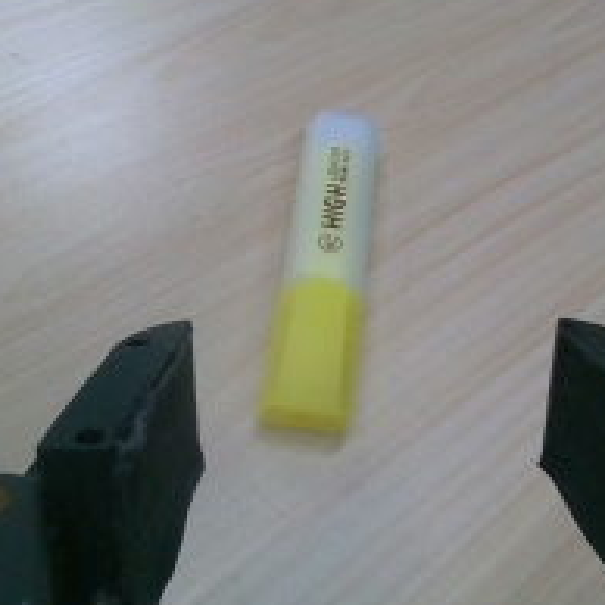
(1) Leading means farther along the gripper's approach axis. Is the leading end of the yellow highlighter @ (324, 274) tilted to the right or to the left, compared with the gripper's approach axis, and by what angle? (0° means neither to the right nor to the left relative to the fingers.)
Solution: 7 degrees to the right.
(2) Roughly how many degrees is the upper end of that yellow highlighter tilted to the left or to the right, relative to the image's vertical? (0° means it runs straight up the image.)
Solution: 7 degrees to the right.
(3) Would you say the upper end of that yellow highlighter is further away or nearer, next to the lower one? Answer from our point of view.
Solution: Further away.
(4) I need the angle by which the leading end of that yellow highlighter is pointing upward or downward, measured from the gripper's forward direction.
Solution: 36 degrees upward.
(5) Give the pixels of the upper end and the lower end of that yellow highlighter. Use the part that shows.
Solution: (344, 114) and (305, 428)
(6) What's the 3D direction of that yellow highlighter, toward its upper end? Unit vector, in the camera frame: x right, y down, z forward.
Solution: [0.11, -0.79, 0.60]
